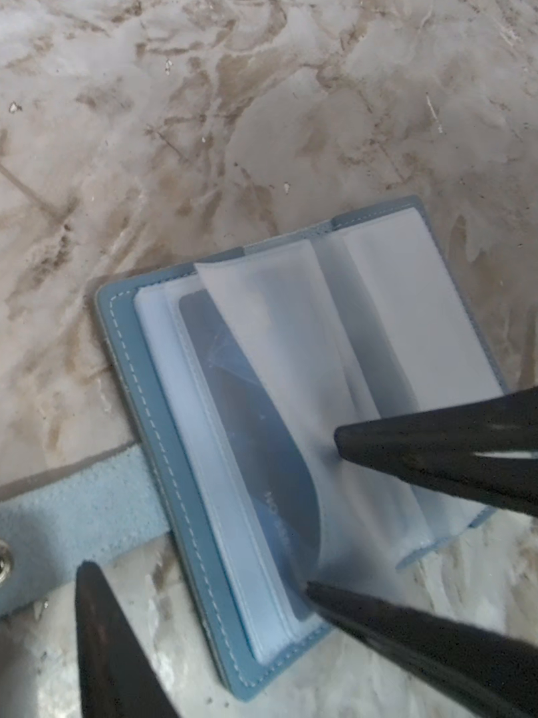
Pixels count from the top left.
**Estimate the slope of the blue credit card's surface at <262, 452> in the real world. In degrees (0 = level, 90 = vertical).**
1°

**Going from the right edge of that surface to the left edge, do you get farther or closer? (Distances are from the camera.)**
closer

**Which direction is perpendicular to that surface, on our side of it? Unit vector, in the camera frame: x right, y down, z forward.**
[0.72, -0.20, -0.66]

